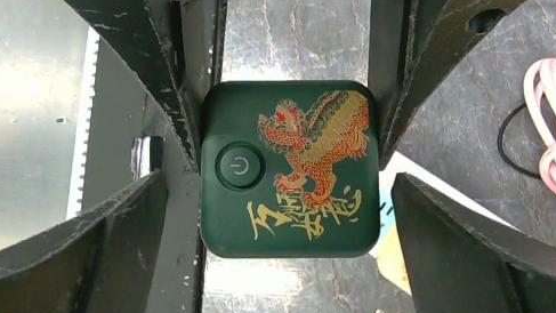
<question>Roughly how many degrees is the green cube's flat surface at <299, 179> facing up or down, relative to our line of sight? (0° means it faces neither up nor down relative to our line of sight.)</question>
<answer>0°</answer>
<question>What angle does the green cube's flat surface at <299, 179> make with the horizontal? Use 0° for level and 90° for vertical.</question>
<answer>7°</answer>
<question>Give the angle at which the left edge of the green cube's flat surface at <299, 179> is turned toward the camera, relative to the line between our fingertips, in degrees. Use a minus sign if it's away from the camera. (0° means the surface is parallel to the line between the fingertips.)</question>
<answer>0</answer>
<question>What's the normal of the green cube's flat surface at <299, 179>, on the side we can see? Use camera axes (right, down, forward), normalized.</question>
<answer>(-0.02, -0.06, -1.00)</answer>
